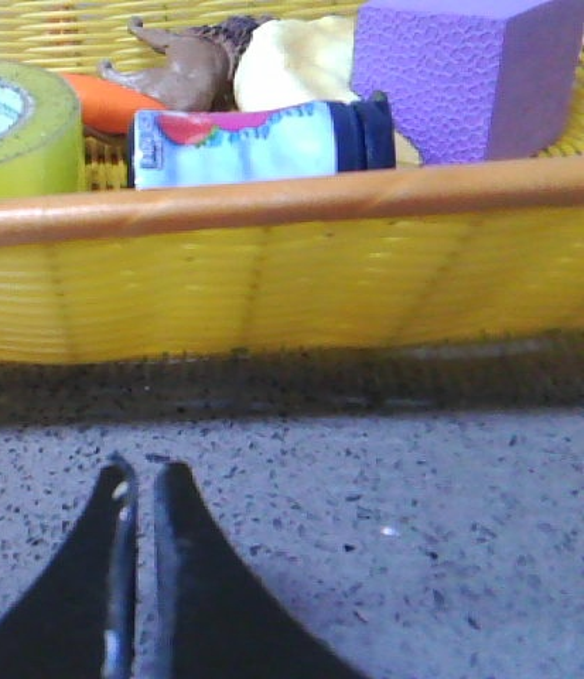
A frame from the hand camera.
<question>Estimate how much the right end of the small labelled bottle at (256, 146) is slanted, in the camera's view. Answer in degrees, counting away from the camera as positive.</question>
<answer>11</answer>
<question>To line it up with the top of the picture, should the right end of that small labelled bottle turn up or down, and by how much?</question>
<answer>turn it down by 5°</answer>
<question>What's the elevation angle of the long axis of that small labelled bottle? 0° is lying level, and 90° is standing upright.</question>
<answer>1°</answer>
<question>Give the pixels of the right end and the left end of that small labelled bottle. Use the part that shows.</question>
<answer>(395, 134) and (127, 157)</answer>
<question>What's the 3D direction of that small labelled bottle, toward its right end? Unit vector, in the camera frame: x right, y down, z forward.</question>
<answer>[0.97, -0.08, 0.22]</answer>
